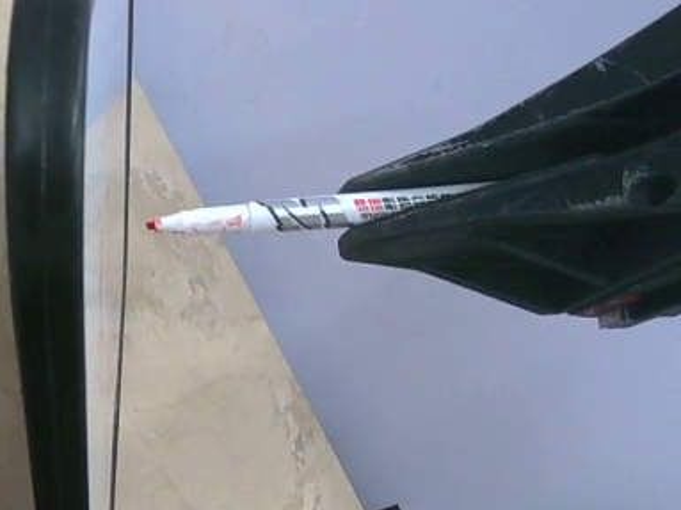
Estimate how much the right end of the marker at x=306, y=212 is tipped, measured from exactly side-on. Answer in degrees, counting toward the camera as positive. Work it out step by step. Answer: Ends: right x=486, y=192; left x=147, y=230
Axis, left to right (right, down, forward): x=0.97, y=-0.07, z=0.24
Result: -12
